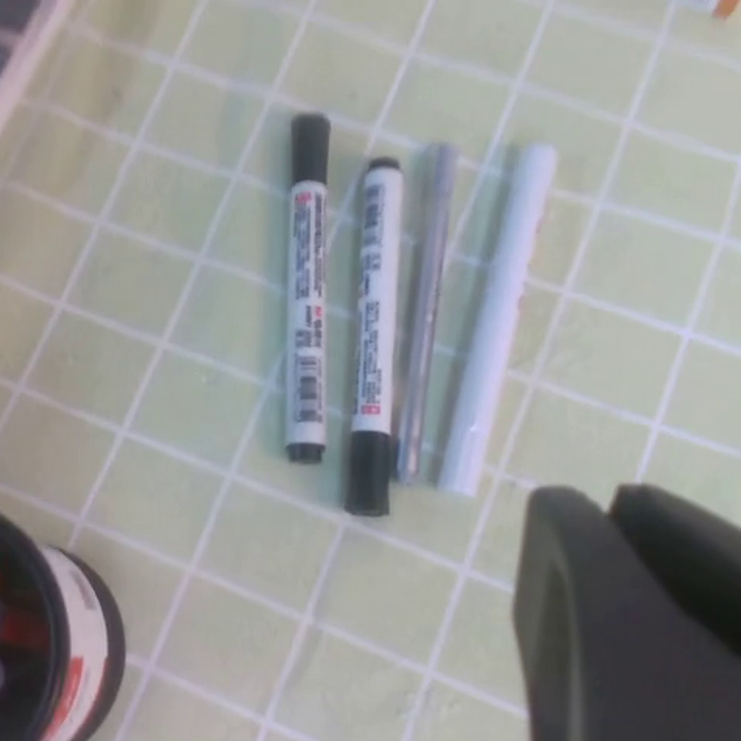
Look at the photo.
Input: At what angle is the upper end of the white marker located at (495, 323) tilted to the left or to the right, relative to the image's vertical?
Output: to the right by 14°
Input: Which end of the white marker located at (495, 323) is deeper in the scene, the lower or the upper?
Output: the upper end
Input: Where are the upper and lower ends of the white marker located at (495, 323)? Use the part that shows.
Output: (539, 144) and (455, 492)
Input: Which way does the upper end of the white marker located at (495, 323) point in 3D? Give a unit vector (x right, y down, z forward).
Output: (0.24, -0.94, 0.22)
